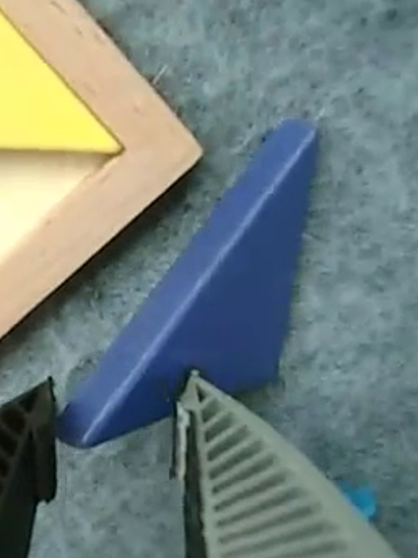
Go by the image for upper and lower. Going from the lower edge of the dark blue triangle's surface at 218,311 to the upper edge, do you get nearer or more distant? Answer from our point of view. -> Nearer
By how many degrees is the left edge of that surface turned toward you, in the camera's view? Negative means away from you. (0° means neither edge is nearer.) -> 36
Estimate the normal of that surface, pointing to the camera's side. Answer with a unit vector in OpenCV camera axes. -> [0.53, 0.36, -0.77]
